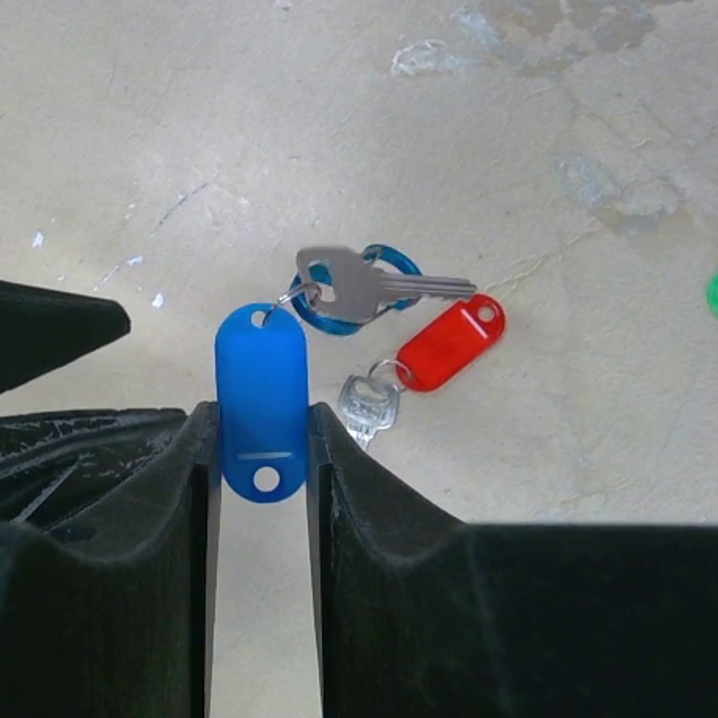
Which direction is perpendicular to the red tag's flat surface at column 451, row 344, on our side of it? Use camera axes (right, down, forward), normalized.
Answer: [-0.16, 0.02, -0.99]
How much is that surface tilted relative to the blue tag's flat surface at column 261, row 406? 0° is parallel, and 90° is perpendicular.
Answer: 22°
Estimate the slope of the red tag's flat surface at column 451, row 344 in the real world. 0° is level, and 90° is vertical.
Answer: 5°
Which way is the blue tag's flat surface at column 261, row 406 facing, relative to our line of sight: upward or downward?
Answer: downward
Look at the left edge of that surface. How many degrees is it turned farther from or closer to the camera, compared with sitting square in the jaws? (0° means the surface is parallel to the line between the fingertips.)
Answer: closer to the camera by 4°
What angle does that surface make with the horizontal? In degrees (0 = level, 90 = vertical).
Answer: 20°
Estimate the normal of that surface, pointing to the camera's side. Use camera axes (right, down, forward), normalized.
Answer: [0.20, 0.13, -0.97]
